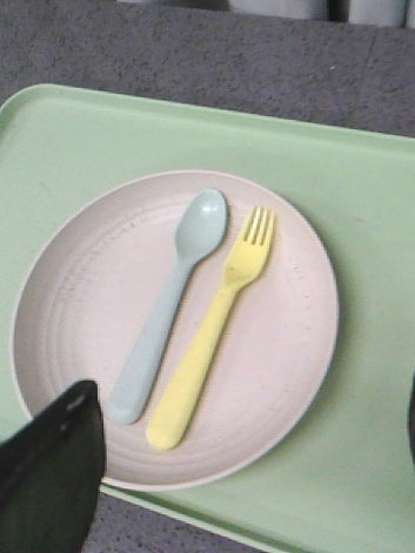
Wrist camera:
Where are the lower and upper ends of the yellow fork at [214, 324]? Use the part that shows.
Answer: [155, 447] and [270, 210]
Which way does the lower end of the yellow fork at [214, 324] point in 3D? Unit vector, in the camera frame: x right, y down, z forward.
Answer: [-0.43, 0.85, -0.31]
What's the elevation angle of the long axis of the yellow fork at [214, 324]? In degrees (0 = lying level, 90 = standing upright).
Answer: 0°
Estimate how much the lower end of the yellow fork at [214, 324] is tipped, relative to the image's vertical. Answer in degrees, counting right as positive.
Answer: -26
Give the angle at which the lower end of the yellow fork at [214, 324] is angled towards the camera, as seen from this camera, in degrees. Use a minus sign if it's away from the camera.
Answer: 15
